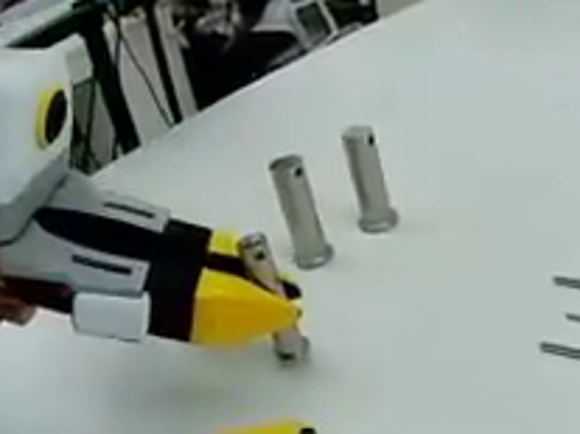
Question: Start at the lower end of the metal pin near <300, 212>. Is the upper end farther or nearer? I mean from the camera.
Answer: nearer

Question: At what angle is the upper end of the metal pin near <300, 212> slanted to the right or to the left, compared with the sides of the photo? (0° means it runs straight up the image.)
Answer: 17° left

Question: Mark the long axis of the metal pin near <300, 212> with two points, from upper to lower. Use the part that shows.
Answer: <284, 157> and <317, 267>

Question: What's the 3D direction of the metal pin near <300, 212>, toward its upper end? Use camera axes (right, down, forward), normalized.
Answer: [-0.27, -0.86, -0.44]

